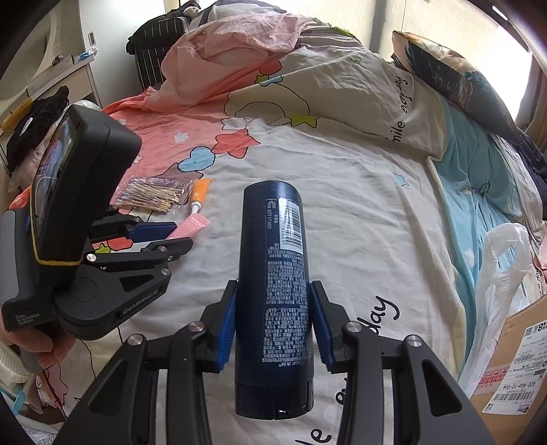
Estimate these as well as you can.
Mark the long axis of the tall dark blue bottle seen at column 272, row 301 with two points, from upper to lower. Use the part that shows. column 275, row 180 and column 269, row 419
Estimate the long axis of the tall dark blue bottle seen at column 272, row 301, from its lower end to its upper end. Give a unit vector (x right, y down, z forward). (0.02, -0.85, 0.52)
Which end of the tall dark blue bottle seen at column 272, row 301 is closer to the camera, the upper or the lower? lower
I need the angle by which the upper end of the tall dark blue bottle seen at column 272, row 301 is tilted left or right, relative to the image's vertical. 1° right
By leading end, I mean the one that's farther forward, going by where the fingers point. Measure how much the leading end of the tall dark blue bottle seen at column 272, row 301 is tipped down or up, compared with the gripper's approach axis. 47° up
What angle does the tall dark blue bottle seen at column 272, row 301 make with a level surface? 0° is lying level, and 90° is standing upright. 4°
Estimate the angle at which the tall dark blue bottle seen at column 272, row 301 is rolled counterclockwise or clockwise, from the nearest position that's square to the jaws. 2° clockwise
